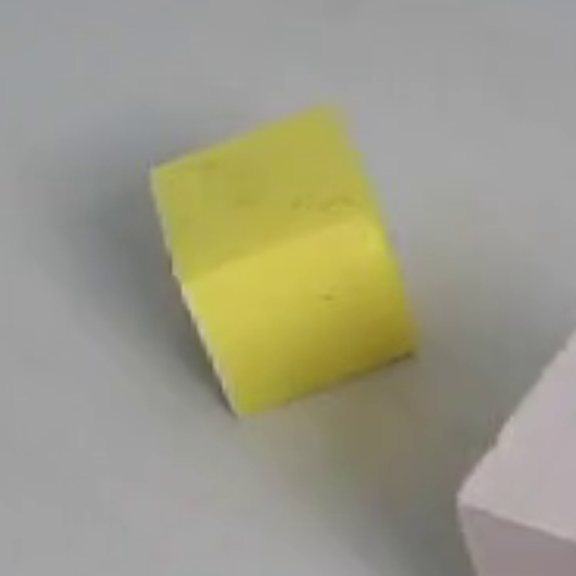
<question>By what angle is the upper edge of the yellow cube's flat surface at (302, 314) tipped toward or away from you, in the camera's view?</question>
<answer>39° toward</answer>
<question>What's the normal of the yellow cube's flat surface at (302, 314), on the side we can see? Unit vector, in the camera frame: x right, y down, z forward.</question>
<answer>[0.20, 0.61, -0.77]</answer>
